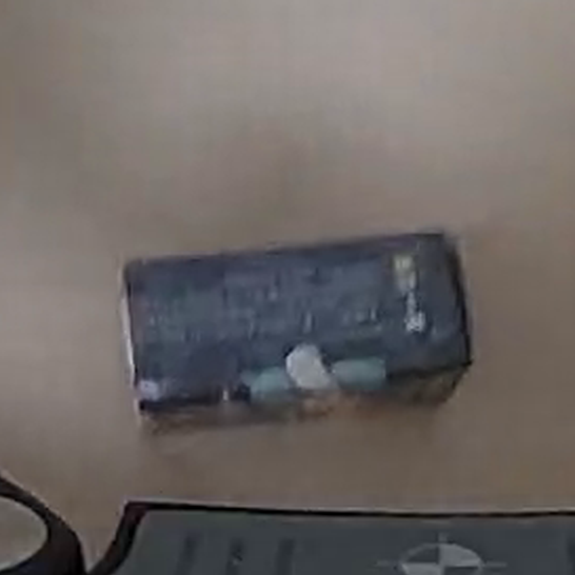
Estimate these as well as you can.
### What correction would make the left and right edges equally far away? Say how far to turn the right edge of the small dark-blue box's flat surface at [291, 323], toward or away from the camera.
turn it toward the camera by 5 degrees

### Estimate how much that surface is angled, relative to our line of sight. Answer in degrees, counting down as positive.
-16

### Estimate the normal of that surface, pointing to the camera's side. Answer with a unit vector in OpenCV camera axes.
[0.09, -0.30, -0.95]

